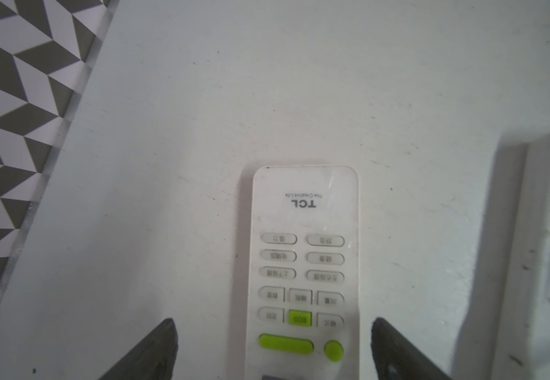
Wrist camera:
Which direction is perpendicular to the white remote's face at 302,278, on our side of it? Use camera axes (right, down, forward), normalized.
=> x=-0.18, y=-0.19, z=-0.97
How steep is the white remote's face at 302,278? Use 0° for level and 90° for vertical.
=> 0°
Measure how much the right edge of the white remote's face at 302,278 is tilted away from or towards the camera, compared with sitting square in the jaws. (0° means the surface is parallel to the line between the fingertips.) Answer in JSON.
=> {"direction": "towards", "degrees": 13}
